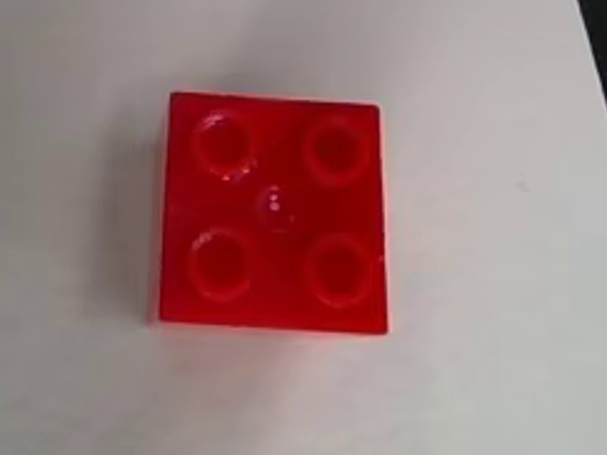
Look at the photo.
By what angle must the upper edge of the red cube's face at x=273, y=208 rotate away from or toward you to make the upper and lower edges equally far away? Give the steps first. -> Normal (right, down, forward): [0.18, -0.08, -0.98]
Result: turn it 5° toward me
